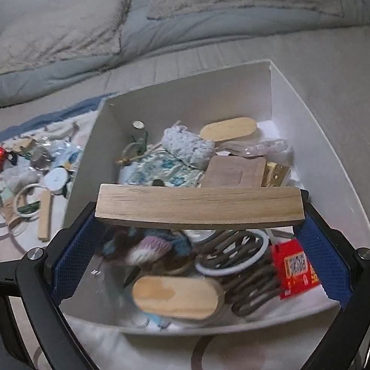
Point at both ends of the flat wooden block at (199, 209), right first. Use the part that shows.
(303, 207) and (95, 201)
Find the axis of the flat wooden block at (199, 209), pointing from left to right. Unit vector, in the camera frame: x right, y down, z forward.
(1.00, 0.03, -0.09)
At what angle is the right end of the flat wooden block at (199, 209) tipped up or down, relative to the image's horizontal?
Down by 2°.
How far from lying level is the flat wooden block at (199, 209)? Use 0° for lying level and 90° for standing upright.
11°.
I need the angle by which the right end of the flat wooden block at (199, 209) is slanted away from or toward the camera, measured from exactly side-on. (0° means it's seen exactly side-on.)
Toward the camera by 2°.
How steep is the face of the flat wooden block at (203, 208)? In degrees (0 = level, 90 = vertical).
13°.
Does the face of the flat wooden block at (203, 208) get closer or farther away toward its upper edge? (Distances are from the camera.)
Farther away.
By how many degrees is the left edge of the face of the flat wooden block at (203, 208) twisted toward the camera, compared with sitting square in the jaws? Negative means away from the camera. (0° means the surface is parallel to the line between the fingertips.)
-1
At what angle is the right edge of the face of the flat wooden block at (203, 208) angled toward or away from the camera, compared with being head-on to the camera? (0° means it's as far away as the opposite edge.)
0°.
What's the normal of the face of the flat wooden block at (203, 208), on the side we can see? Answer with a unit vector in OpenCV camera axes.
(-0.07, -0.43, -0.90)
